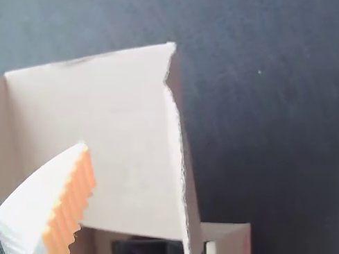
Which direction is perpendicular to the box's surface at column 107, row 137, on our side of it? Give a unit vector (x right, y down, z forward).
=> (-0.39, 0.21, -0.90)
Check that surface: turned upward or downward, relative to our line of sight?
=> Downward
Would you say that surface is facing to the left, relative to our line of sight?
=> Yes
